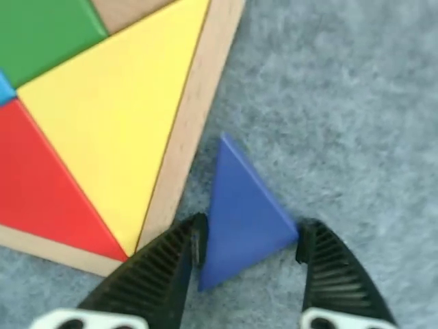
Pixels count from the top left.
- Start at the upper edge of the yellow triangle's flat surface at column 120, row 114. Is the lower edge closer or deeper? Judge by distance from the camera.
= deeper
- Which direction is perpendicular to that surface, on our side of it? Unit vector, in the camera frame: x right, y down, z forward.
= x=-0.04, y=0.33, z=-0.94
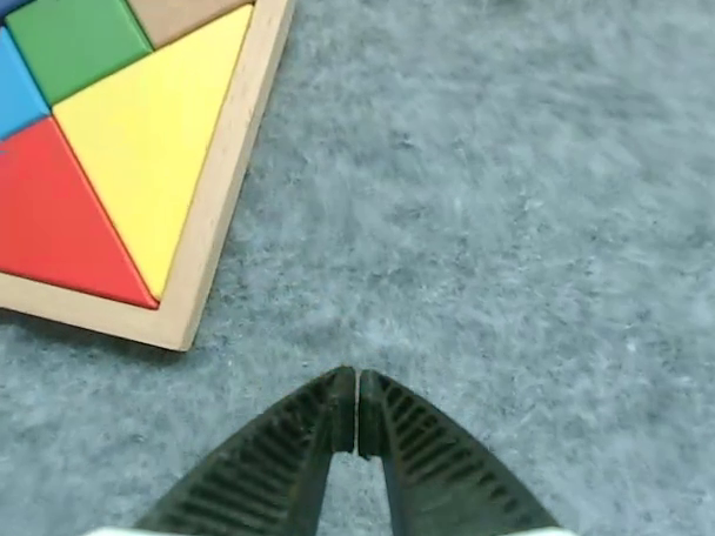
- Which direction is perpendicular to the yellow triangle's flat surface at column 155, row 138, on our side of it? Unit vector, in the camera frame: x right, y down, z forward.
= x=-0.05, y=-0.17, z=-0.98
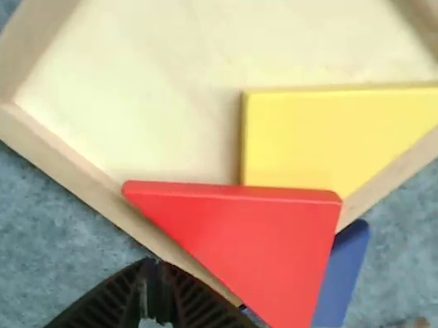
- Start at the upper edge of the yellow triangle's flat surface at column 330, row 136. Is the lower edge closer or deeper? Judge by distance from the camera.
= deeper
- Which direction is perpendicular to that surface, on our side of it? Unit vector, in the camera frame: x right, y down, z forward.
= x=0.06, y=0.36, z=-0.93
